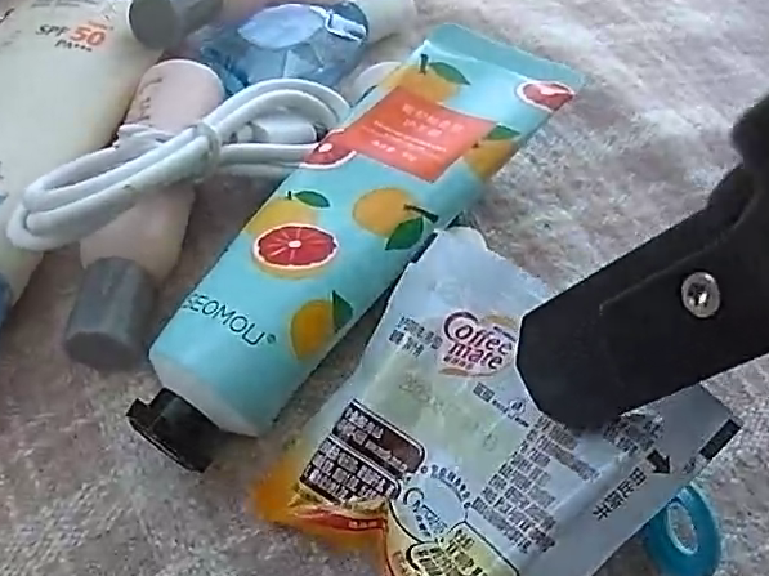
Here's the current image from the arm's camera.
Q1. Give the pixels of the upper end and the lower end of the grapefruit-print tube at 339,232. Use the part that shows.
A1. 532,30 and 162,451

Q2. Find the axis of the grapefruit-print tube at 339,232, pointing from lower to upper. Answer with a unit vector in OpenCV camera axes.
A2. x=0.54, y=-0.69, z=0.48

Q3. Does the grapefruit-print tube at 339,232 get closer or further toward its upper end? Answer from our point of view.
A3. Further

